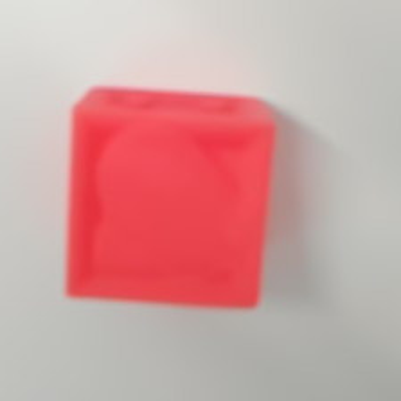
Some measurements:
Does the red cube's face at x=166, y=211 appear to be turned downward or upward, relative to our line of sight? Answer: Down
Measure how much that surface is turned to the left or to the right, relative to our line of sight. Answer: Right by 2 degrees
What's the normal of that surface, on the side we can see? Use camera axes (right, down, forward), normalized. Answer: (0.07, 0.19, -0.98)
